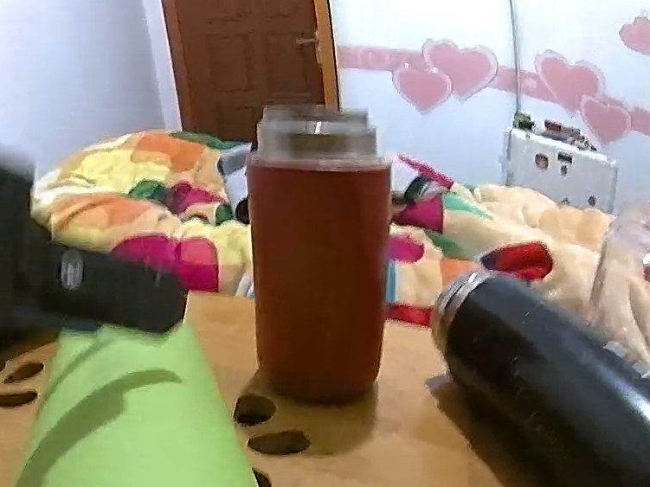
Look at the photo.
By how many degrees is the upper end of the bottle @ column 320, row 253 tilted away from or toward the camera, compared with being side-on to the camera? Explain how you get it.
Ends: upper column 312, row 107; lower column 317, row 402
Axis, lower to upper (right, down, forward): x=0.02, y=-0.97, z=-0.25
Result: 17° toward

